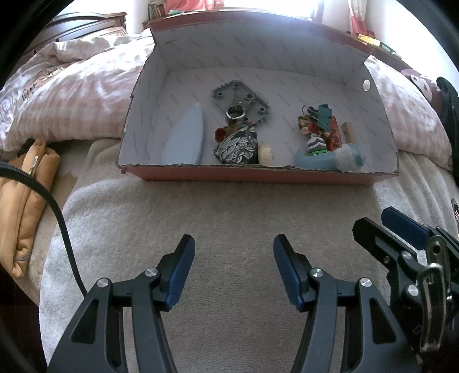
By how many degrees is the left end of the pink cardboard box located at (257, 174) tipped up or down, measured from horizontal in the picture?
up by 2°
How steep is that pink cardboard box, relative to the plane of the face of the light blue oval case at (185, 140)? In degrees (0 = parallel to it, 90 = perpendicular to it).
3°
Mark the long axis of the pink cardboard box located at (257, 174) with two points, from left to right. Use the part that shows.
(122, 174) and (390, 183)
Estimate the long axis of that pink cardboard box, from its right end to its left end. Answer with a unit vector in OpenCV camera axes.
(-1.00, -0.02, 0.04)
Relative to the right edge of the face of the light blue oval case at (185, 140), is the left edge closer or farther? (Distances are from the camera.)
farther
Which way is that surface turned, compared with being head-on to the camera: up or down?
up
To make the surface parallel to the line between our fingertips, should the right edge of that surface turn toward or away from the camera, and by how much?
turn it away from the camera by 4°
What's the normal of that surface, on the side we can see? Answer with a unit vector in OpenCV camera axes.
(-0.08, -0.31, -0.95)
